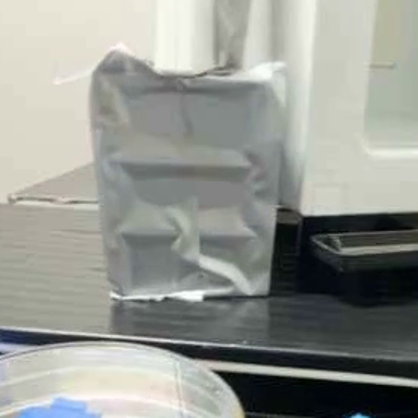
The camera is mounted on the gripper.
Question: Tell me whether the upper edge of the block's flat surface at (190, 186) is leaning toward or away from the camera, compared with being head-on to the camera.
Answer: toward

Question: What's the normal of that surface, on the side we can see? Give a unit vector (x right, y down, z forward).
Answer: x=0.01, y=0.21, z=-0.98

